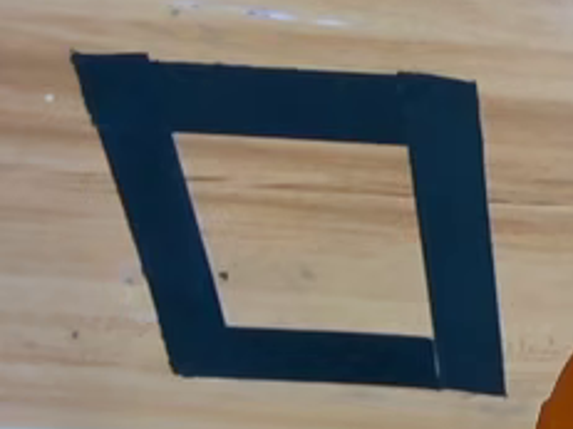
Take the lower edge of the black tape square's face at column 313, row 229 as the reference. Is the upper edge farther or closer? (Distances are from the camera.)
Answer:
closer
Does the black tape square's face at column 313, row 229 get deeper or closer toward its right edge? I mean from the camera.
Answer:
closer
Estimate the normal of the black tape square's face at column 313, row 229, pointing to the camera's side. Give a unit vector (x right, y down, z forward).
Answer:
(-0.42, 0.50, -0.76)
